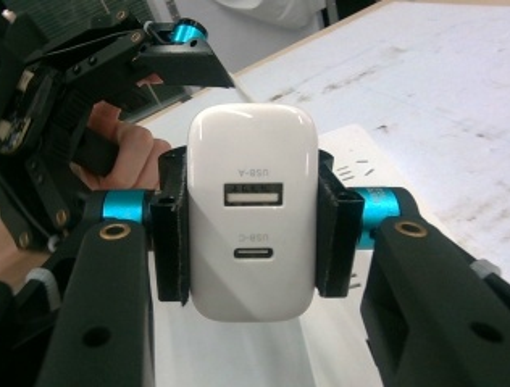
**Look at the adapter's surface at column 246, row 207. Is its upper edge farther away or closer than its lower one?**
Closer.

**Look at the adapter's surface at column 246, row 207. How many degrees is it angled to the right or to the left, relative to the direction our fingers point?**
3 degrees left.

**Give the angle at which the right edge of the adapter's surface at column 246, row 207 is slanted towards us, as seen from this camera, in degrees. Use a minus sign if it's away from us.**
-3

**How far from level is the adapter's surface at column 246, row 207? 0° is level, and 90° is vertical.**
62 degrees.

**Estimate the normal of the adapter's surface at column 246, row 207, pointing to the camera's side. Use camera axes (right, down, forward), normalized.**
[0.07, 0.12, -0.99]

